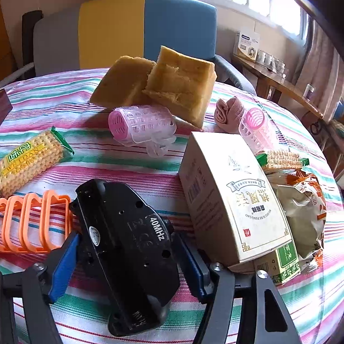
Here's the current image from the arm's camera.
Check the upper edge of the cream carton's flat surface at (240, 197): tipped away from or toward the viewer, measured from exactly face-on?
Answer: away from the viewer
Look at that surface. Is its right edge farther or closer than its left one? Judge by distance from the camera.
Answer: farther
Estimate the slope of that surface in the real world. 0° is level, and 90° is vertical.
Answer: 3°
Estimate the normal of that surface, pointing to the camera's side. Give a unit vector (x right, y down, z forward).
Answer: x=0.15, y=-0.63, z=-0.76
